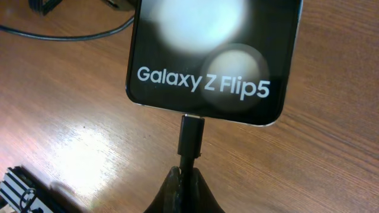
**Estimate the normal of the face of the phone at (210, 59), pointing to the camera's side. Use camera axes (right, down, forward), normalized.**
x=-0.26, y=0.00, z=-0.97

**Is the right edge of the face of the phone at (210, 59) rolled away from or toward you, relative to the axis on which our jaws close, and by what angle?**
15 deg toward me

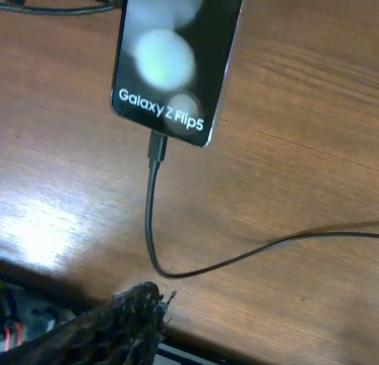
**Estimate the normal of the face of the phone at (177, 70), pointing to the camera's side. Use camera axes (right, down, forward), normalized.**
x=-0.50, y=0.26, z=-0.83

